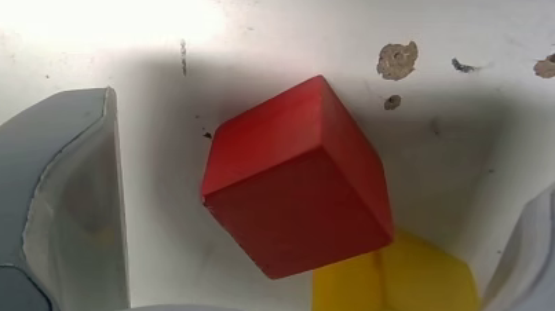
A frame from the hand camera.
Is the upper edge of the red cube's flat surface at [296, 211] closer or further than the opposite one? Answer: Closer.
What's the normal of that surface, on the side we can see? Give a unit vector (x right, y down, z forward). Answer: x=-0.01, y=0.60, z=-0.80
